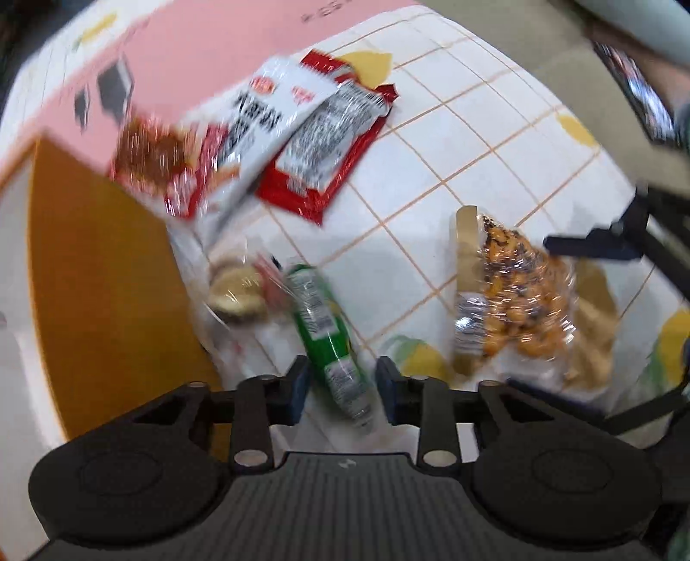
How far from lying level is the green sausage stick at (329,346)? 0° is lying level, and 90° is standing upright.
2 deg
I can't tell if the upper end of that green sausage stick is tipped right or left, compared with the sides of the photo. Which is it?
Left
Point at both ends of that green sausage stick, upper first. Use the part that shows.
(298,264) and (363,427)
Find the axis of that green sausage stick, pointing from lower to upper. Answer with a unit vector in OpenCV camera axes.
x=-0.37, y=-0.91, z=0.17
